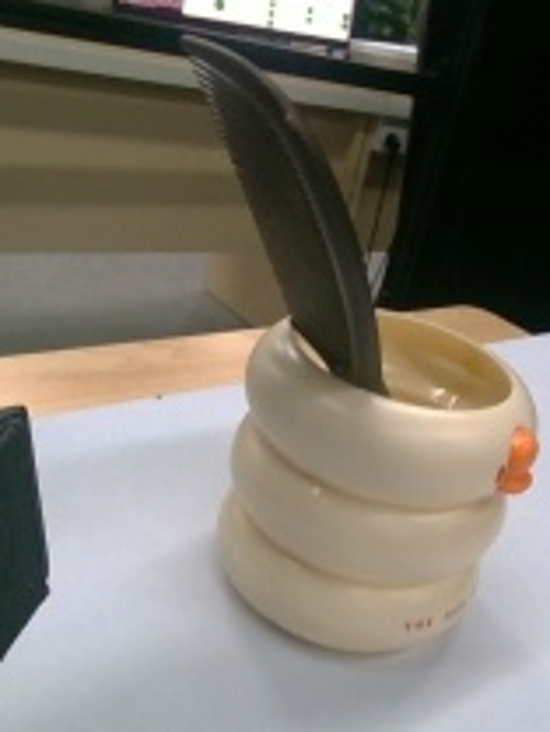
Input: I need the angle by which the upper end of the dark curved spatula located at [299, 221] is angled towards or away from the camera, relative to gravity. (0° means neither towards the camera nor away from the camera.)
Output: 22° towards the camera
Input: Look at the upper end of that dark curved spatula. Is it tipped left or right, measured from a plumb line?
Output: left
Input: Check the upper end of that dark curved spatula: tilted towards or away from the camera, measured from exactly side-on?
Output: towards the camera
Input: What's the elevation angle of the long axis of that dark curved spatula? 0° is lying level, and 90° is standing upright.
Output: 55°
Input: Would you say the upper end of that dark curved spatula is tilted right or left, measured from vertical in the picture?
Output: left
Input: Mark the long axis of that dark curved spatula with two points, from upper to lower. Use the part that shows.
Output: [220, 20] and [369, 399]
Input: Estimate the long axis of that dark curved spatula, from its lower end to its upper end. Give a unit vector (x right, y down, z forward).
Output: (-0.34, -0.69, -0.64)
